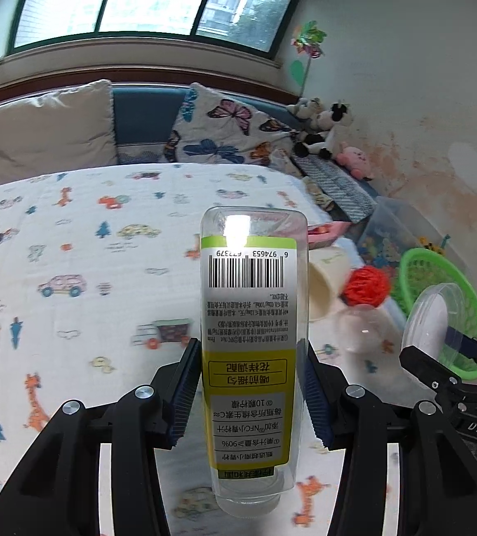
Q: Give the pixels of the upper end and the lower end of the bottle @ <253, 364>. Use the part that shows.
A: <255, 207> and <249, 517>
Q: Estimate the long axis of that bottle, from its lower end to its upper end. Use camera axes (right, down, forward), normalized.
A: [0.02, -1.00, 0.08]
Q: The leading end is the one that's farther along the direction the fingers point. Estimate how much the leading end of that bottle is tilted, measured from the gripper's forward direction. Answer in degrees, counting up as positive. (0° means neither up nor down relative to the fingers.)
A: 73
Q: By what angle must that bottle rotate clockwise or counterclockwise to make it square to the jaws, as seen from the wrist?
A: turn it 1° counterclockwise
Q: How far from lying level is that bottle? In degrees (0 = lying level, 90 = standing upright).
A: 38°
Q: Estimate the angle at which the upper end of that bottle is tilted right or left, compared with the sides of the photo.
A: 1° right
